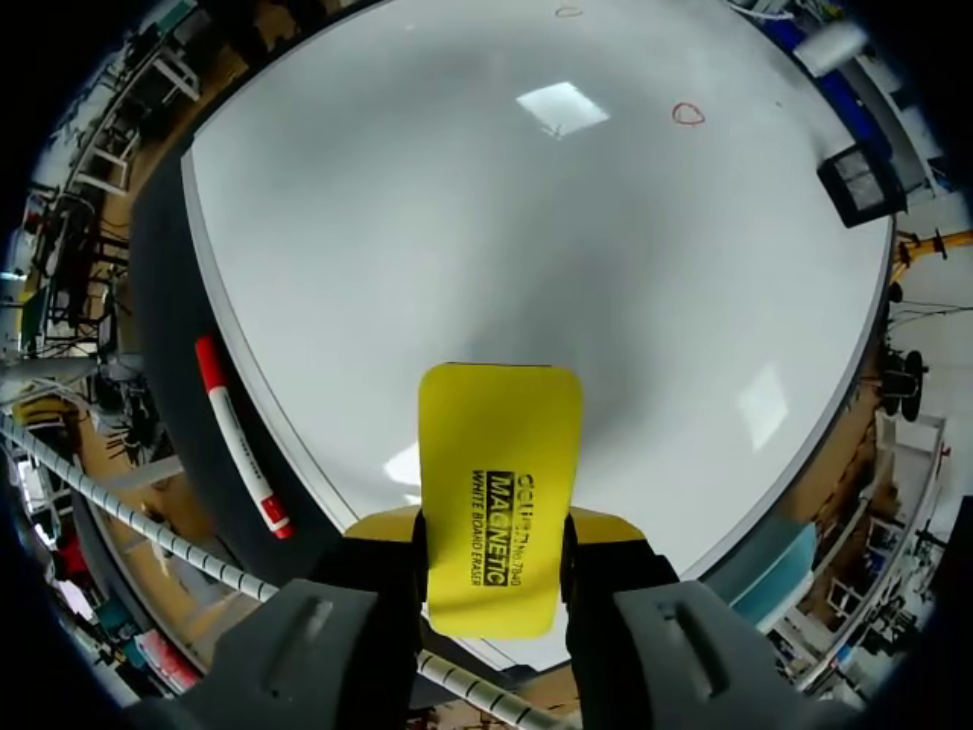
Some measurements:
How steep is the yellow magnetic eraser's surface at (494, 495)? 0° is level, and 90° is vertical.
3 degrees
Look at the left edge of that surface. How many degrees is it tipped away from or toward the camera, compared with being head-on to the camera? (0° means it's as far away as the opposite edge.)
away from the camera by 2 degrees
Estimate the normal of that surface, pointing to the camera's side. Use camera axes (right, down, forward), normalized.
(-0.06, -0.02, -1.00)
